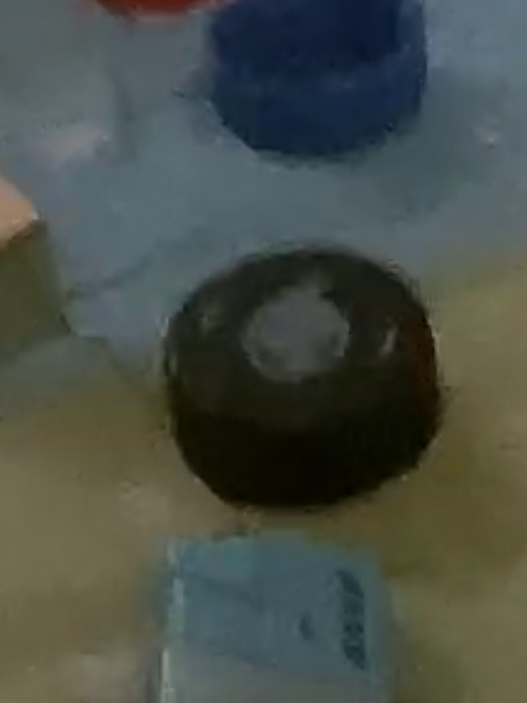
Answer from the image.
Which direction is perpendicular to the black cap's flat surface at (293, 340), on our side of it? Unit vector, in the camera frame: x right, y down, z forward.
[-0.10, -0.67, -0.74]
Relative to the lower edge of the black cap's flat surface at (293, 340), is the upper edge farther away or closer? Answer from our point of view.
Farther away
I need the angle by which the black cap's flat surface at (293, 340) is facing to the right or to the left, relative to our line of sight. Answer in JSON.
{"direction": "left", "degrees": 7}
